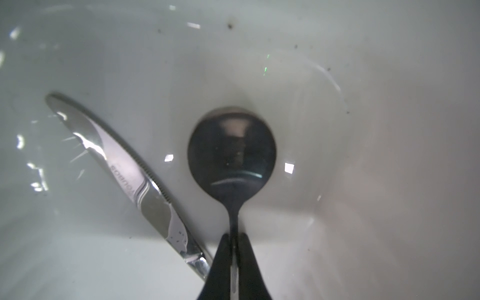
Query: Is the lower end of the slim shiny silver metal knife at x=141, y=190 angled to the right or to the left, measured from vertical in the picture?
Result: Right
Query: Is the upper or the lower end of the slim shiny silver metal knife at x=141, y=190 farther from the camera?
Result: Lower
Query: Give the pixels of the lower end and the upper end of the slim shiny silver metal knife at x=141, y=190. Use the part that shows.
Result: x=209, y=273 and x=59, y=89
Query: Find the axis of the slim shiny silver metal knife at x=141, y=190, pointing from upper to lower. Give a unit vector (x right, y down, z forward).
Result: (0.40, 0.81, 0.42)
